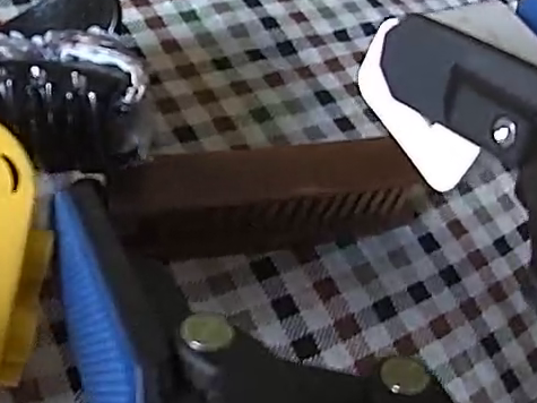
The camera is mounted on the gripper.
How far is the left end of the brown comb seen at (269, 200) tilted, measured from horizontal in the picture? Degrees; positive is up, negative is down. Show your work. Ends: left (108, 212); right (428, 181)
Result: -6
